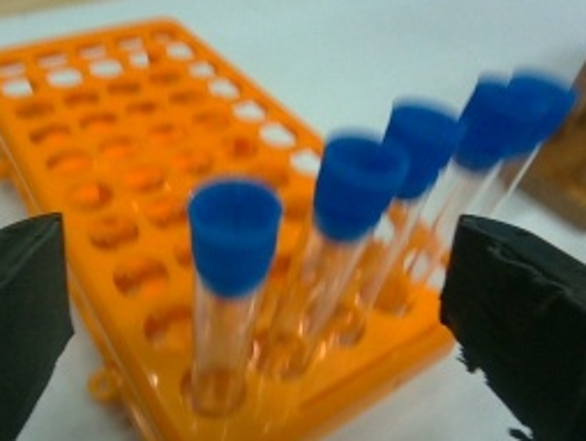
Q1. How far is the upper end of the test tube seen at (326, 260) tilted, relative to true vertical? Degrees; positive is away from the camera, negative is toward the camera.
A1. -3

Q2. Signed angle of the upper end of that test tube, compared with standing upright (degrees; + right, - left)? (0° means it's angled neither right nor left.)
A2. 2

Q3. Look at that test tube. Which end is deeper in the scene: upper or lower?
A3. Lower.

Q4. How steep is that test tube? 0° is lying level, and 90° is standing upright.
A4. 86°.

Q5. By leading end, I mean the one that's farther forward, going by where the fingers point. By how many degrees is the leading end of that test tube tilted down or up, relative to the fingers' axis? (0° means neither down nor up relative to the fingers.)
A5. Down by 58°.

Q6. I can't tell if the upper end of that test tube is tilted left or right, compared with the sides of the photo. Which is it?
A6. Right.

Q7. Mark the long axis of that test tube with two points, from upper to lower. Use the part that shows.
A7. (373, 139) and (278, 378)

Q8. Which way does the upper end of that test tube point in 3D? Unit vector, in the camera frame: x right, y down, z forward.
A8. [0.18, -0.66, -0.73]

